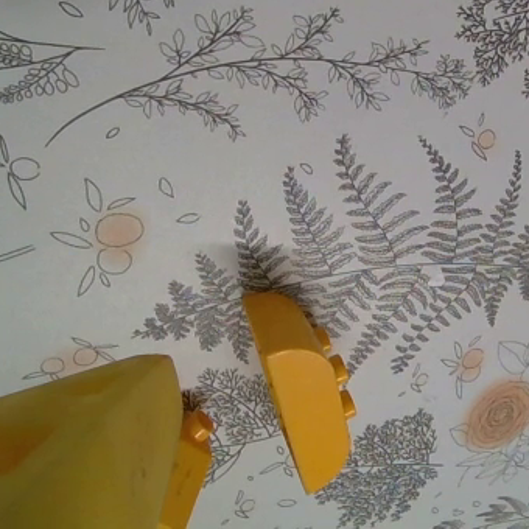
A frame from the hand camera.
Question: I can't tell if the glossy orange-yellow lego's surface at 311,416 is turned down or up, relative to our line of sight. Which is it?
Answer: Down.

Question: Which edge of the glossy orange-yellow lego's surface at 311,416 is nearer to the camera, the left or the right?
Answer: Left.

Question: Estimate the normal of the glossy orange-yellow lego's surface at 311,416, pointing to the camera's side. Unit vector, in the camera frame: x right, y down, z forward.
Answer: x=0.23, y=0.49, z=-0.84

